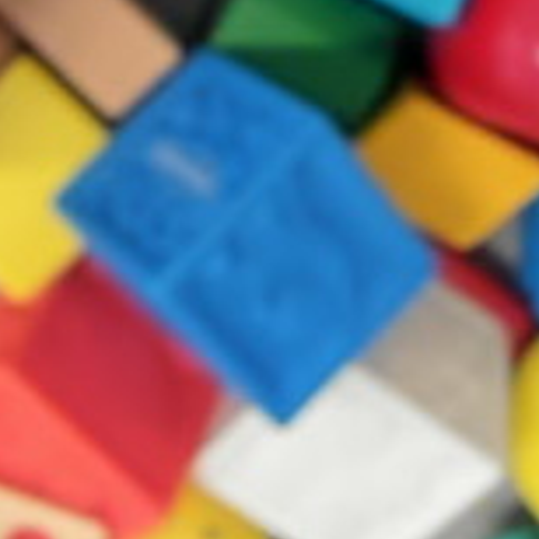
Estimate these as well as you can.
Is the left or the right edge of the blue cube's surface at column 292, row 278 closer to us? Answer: Left.
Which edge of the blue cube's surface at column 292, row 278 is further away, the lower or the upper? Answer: Lower.
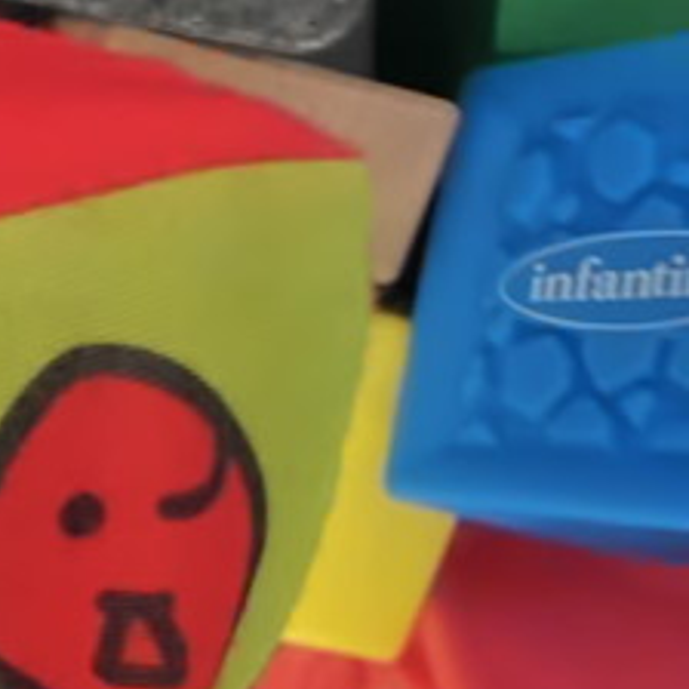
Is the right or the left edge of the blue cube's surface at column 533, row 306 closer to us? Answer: Right.
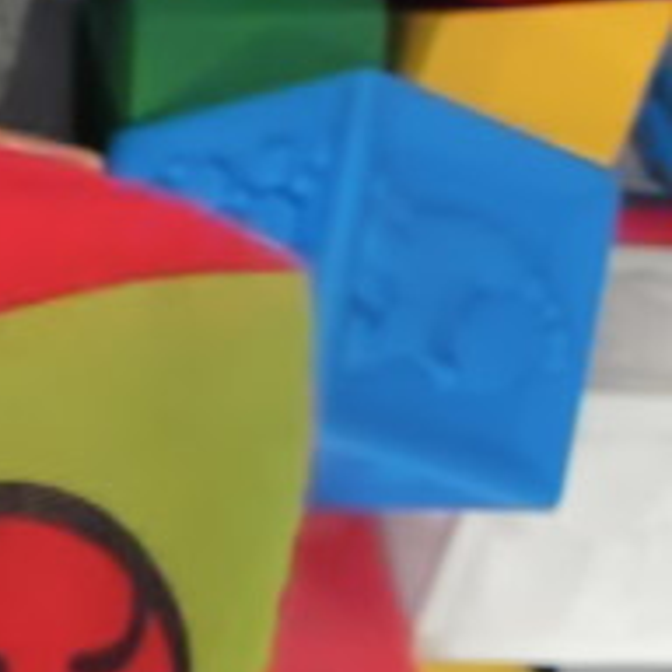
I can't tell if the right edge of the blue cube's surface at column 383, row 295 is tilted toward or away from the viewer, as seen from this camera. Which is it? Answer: Away.
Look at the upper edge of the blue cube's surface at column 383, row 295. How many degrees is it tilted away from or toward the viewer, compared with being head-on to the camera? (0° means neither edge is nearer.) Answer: 1° toward.
